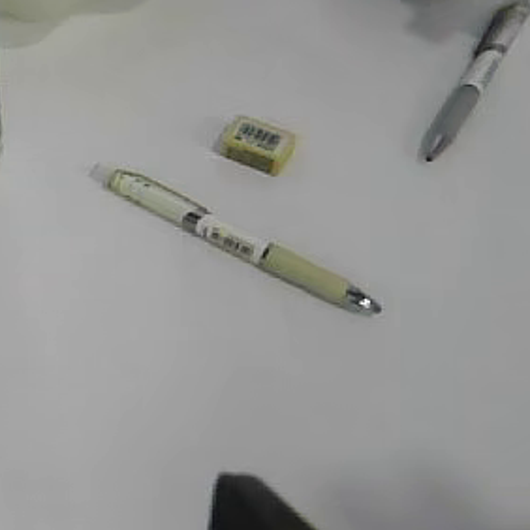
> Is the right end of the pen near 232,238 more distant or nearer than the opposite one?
nearer
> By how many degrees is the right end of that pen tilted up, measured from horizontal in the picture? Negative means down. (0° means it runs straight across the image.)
-27
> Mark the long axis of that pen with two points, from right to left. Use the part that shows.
378,313 and 95,167
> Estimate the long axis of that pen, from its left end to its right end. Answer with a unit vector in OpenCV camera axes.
(0.86, 0.47, -0.17)
